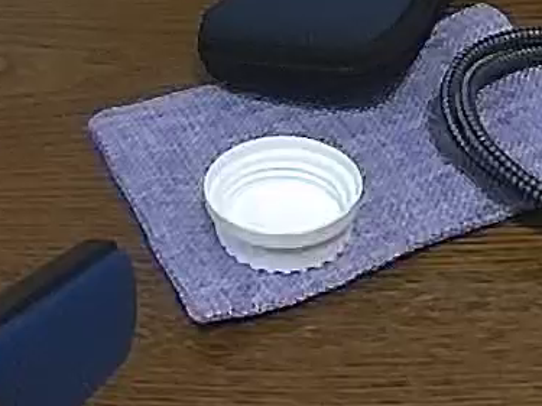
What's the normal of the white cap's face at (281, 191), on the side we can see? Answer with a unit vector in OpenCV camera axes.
[-0.04, -0.75, -0.66]
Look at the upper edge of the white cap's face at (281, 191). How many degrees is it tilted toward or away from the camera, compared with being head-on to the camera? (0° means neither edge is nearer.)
49° away.
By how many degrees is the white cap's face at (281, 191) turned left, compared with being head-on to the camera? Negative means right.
3
